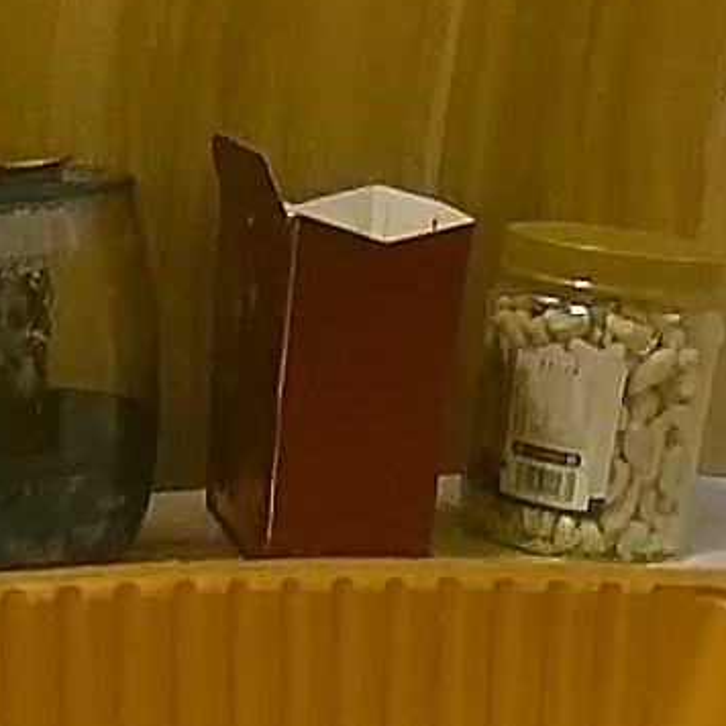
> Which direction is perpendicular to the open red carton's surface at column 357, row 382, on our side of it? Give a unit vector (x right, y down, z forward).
[0.29, 0.21, -0.93]
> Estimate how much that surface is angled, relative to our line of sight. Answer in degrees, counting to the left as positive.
-17
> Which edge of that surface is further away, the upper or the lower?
Lower.
